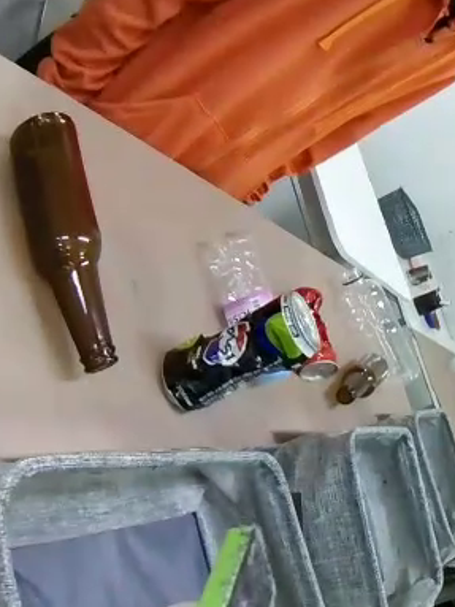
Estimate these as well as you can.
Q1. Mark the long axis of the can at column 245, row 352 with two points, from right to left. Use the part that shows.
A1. column 326, row 316 and column 165, row 390

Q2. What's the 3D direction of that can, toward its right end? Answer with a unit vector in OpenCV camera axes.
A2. (0.86, -0.41, -0.31)

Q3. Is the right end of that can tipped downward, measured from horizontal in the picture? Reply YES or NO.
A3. NO

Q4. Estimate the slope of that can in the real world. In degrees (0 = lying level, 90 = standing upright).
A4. 82 degrees

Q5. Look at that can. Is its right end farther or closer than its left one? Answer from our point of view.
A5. closer

